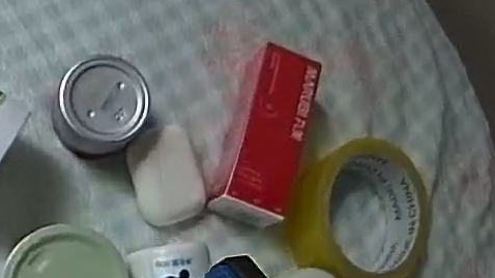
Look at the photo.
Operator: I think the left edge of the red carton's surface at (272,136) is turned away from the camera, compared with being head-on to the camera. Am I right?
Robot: No
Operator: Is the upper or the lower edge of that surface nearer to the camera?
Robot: Lower
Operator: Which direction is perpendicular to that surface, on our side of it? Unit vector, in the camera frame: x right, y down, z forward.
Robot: (0.34, -0.25, -0.91)
